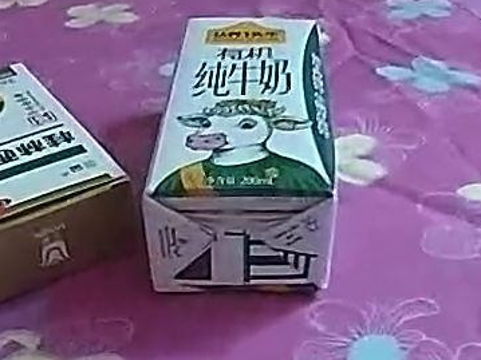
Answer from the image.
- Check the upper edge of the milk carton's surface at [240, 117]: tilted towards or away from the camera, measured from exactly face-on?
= Away
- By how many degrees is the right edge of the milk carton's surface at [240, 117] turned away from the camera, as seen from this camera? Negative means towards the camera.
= -4
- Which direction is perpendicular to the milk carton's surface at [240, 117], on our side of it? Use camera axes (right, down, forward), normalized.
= (-0.03, -0.83, -0.55)
